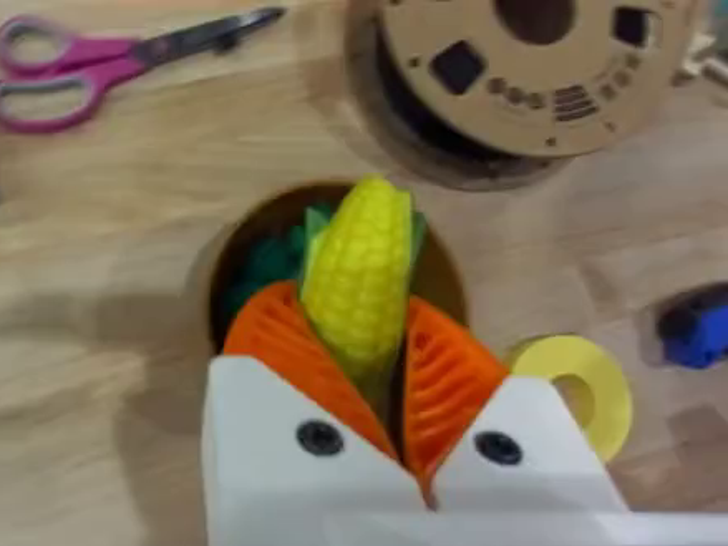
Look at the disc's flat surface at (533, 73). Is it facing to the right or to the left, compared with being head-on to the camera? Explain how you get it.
Normal (right, down, forward): x=0.36, y=-0.30, z=-0.88
Result: right

